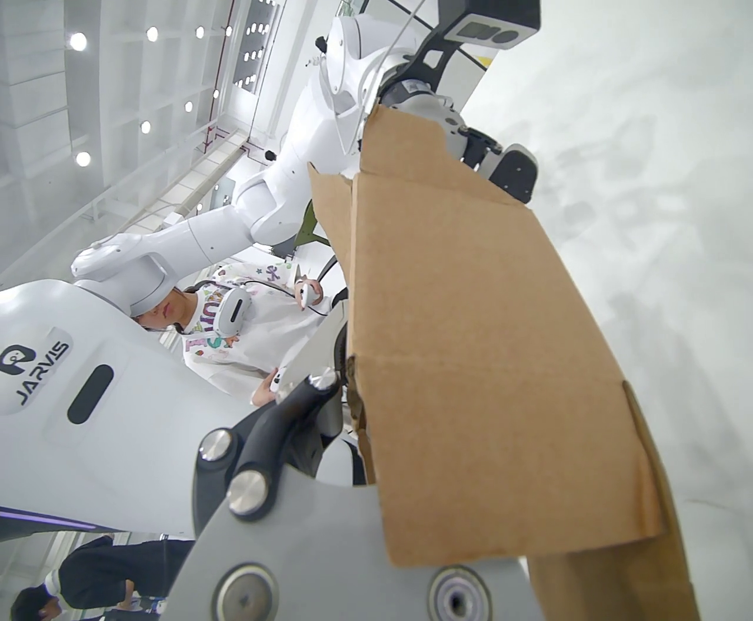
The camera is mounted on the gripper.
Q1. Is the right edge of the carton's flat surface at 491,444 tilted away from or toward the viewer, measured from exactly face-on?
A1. away from the viewer

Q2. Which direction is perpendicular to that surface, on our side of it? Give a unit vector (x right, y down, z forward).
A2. (0.07, -0.37, -0.92)

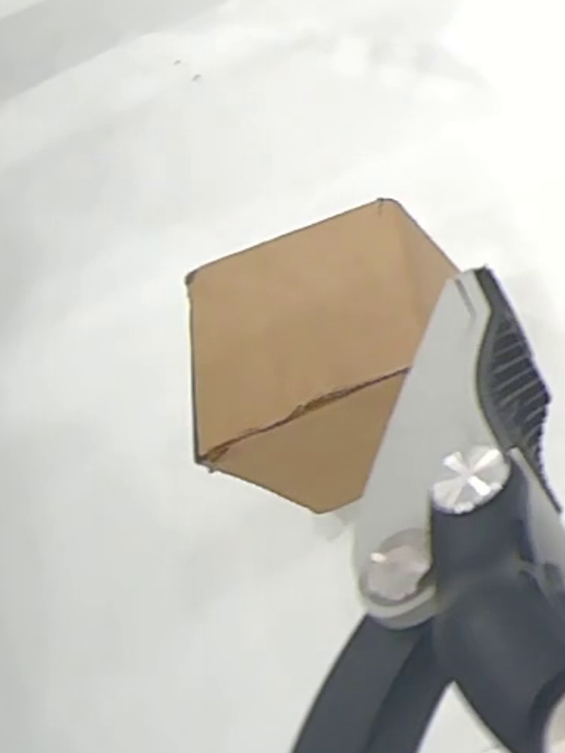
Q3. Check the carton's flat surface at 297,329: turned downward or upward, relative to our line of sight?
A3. upward

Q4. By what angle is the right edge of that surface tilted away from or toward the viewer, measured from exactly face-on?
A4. 35° toward the viewer

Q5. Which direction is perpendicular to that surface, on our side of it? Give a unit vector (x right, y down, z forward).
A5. (-0.53, -0.37, -0.76)

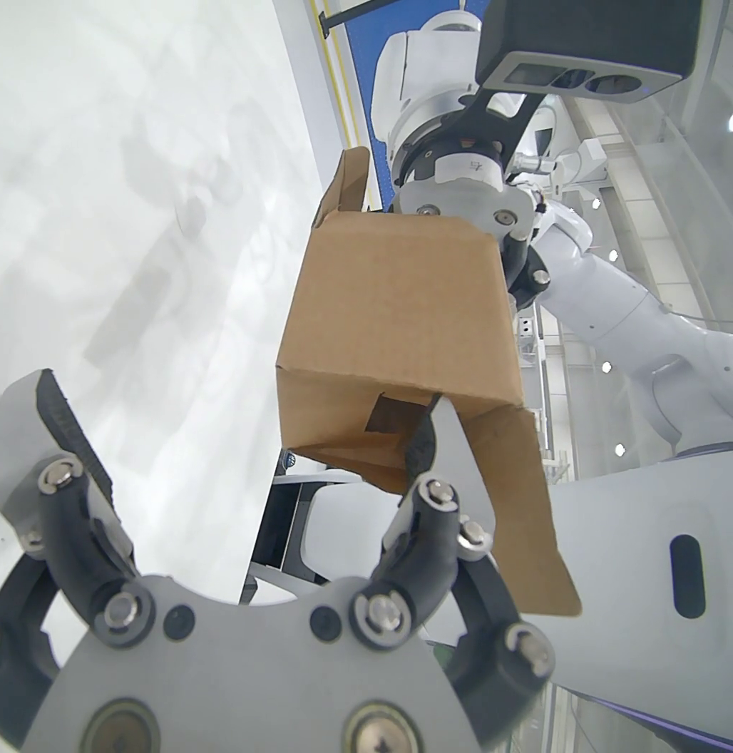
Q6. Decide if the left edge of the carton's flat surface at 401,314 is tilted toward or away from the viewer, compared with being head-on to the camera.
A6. toward the viewer

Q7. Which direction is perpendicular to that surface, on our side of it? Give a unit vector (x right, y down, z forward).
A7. (0.11, -0.53, -0.84)

